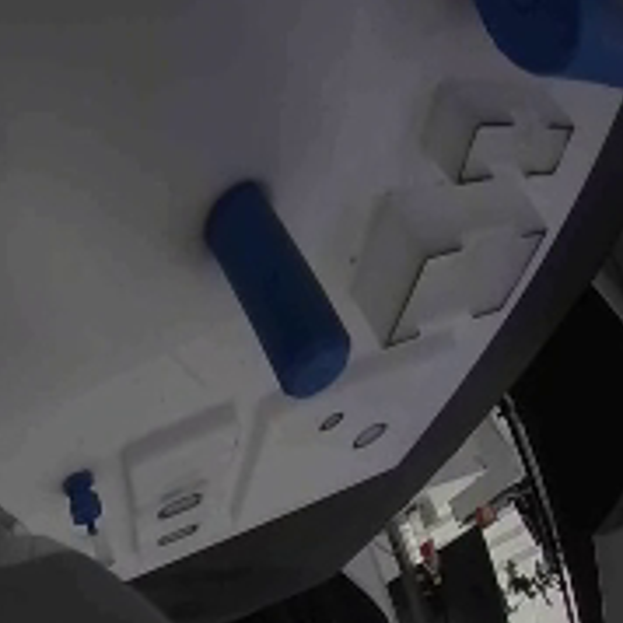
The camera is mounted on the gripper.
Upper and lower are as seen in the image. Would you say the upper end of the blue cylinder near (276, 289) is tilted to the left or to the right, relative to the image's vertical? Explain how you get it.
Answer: Ends: upper (218, 197); lower (328, 386)
Result: To the left
